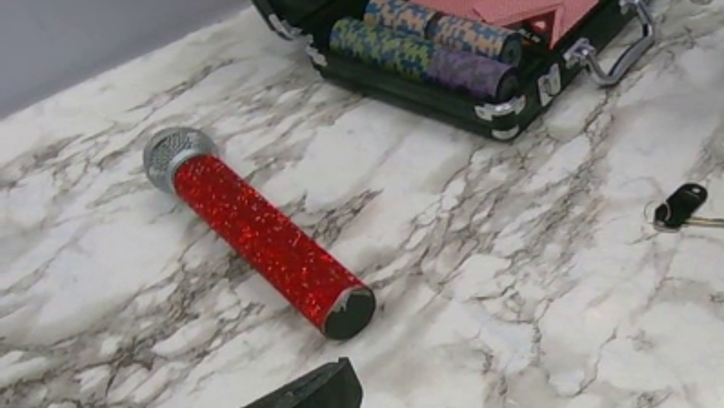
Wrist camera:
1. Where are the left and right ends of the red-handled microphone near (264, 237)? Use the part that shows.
(154, 135) and (361, 328)
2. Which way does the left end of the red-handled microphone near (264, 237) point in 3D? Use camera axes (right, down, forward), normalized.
(-0.56, -0.46, 0.68)
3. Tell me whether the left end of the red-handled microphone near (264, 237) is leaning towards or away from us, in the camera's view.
away from us
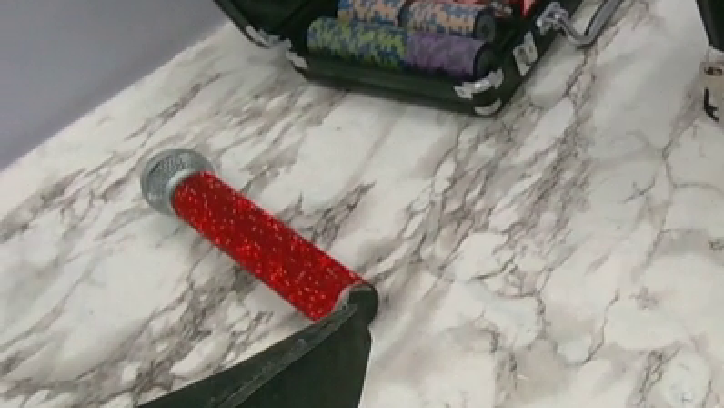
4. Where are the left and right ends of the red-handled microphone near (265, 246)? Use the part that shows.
(150, 161) and (369, 322)
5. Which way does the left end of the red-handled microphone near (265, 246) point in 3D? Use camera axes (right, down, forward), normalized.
(-0.61, -0.39, 0.69)
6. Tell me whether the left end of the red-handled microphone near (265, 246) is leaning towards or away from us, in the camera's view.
away from us
